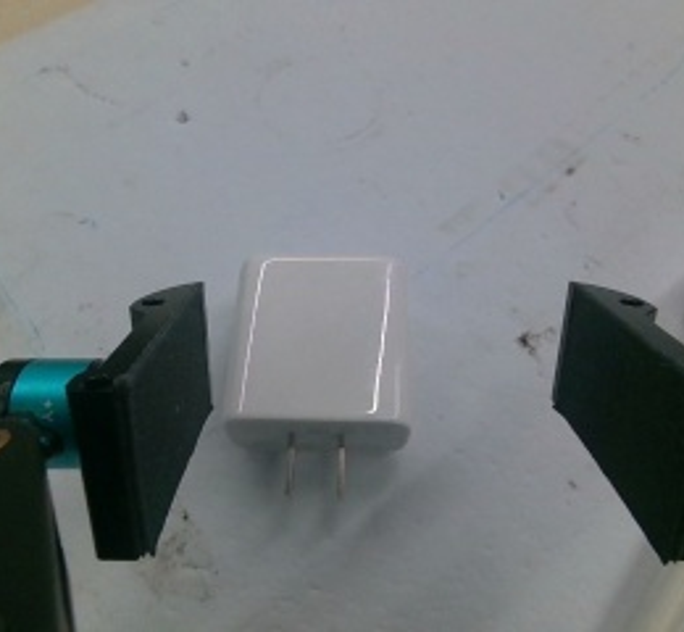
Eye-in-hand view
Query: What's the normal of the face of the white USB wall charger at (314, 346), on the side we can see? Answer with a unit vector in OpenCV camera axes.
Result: (0.01, -0.49, -0.87)
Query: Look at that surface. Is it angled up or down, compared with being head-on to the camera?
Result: up
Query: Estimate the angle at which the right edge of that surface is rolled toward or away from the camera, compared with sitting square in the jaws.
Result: 0 deg
